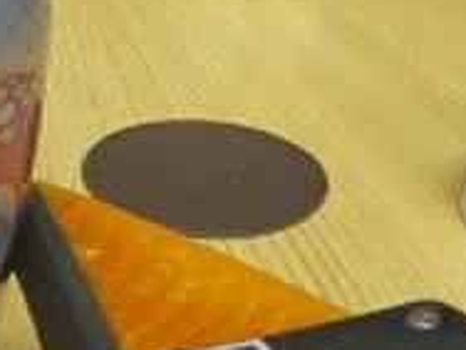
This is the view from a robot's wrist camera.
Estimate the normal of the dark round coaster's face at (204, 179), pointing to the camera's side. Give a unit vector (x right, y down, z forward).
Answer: x=0.22, y=-0.82, z=-0.53
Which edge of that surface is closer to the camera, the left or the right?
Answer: left
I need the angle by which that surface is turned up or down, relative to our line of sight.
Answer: up by 56 deg
